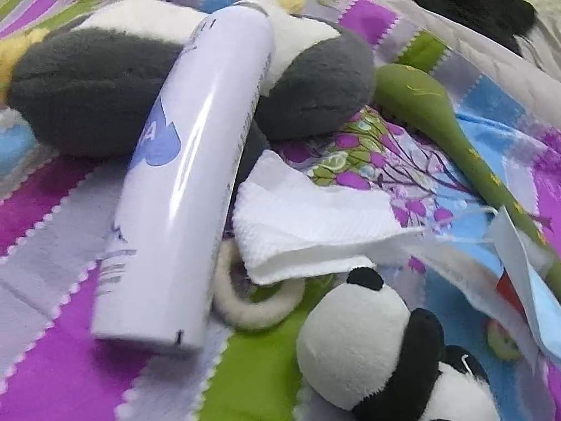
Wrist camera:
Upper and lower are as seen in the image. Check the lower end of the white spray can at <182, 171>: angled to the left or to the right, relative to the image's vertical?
Left.

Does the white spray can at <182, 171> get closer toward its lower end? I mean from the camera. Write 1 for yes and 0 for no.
1

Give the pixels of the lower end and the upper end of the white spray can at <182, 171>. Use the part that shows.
<146, 350> and <254, 4>

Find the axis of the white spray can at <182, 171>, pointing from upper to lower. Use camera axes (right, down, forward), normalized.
(-0.13, 0.89, -0.44)

